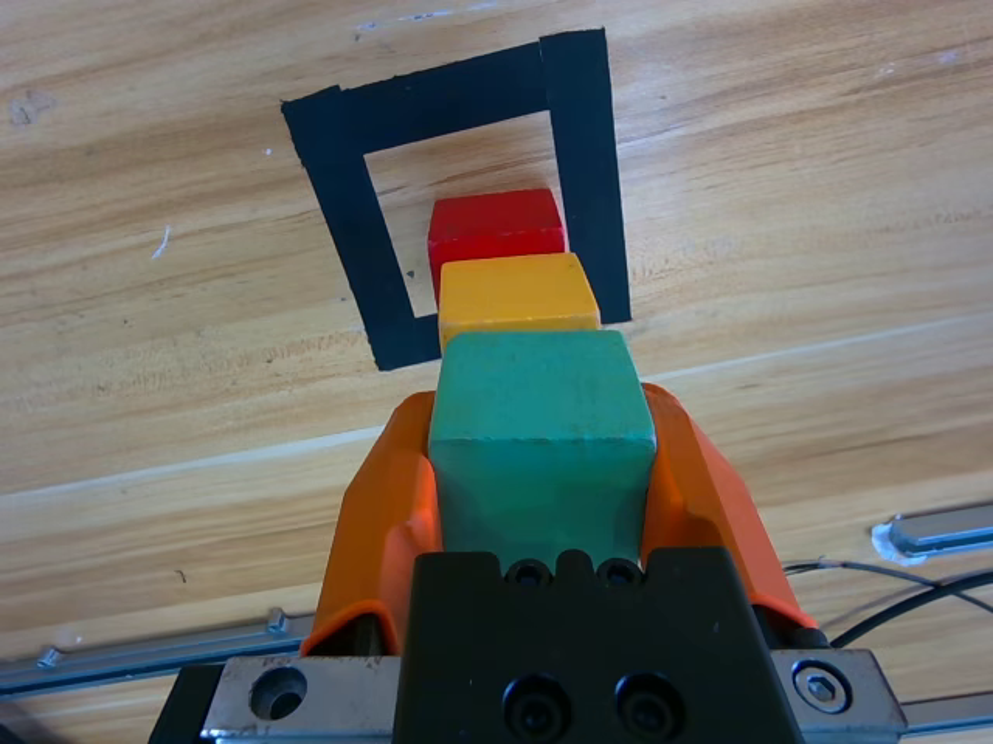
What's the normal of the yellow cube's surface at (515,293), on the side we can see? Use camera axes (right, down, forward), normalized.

[-0.05, -0.81, -0.58]

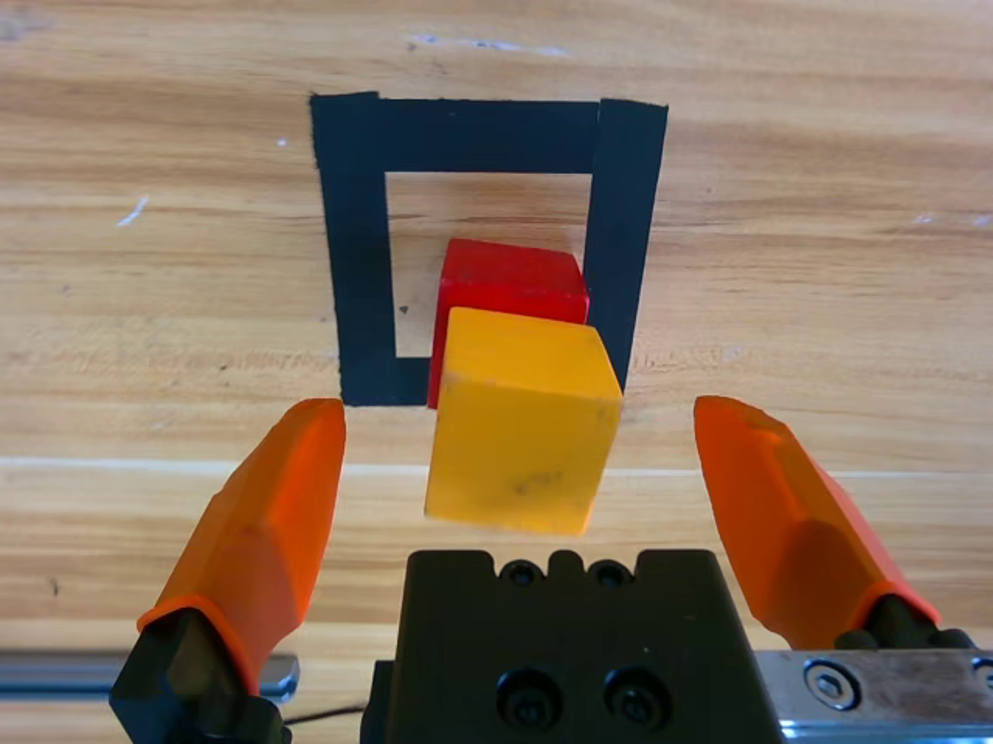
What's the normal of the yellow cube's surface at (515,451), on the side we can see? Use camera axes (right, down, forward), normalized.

[-0.01, 0.46, -0.89]

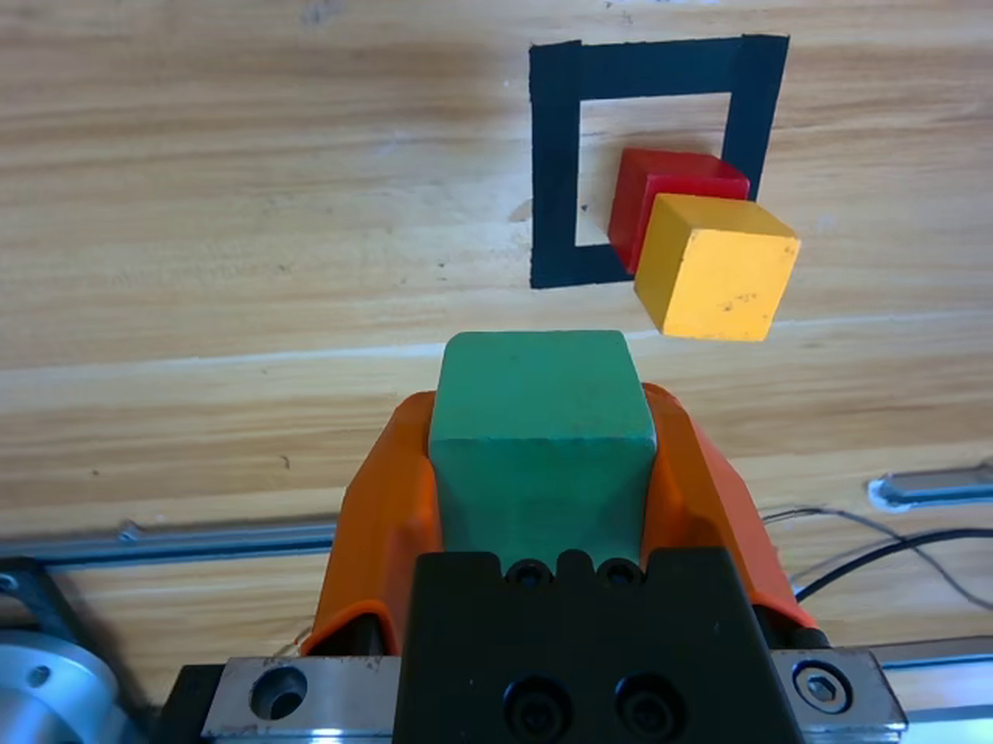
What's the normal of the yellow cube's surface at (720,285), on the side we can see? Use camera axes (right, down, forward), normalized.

[0.04, 0.55, -0.83]

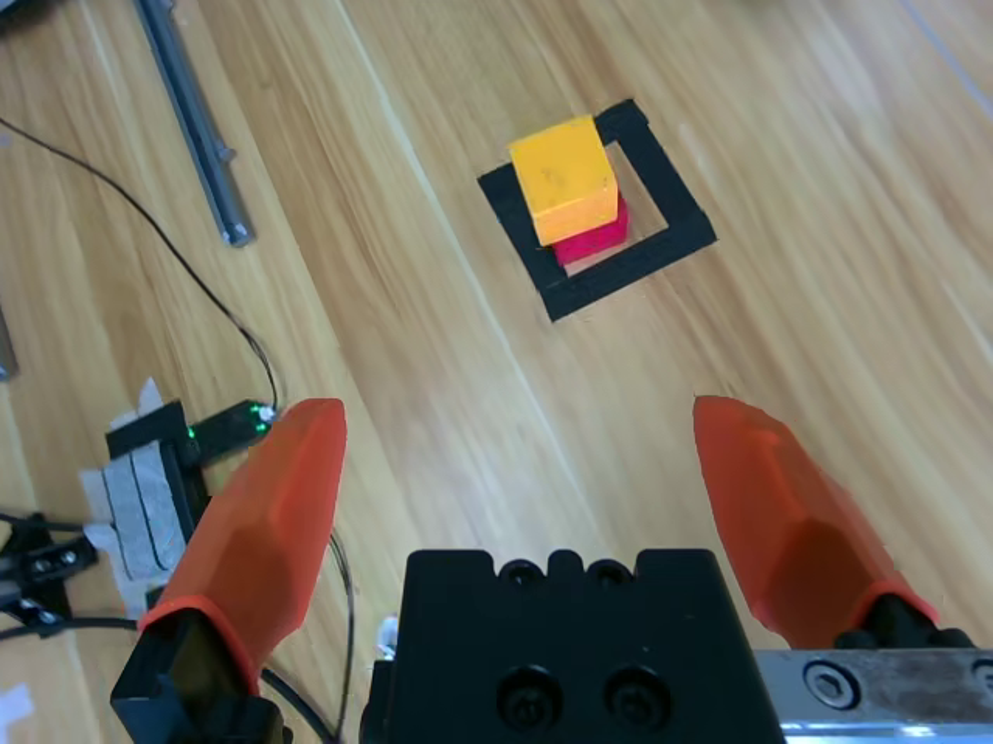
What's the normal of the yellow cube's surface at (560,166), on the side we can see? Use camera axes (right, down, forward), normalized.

[-0.19, -0.19, -0.96]

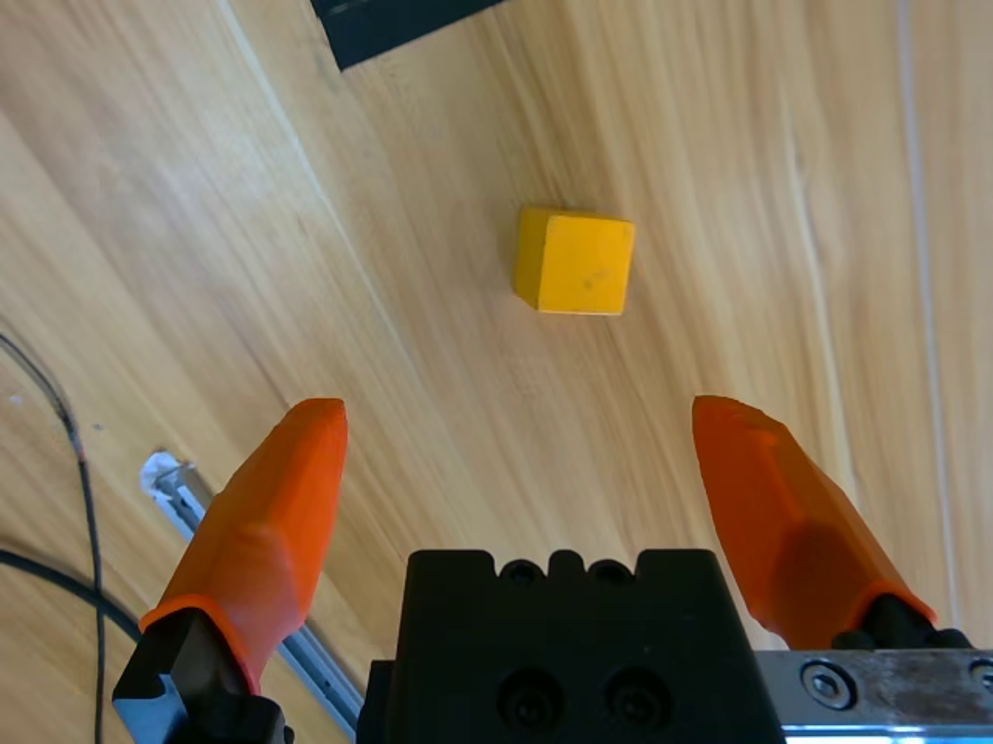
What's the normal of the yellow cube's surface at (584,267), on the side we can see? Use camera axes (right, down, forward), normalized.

[0.24, 0.33, -0.91]

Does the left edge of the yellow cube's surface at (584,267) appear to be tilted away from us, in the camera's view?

no

